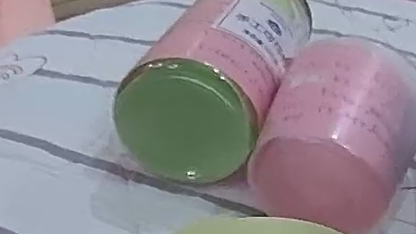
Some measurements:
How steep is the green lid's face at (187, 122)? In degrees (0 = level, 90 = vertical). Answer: 88°
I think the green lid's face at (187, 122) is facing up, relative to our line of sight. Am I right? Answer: no
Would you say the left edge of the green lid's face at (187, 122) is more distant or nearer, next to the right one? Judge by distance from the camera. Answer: more distant
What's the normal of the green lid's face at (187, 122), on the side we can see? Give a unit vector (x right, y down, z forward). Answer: [-0.30, 0.47, -0.83]
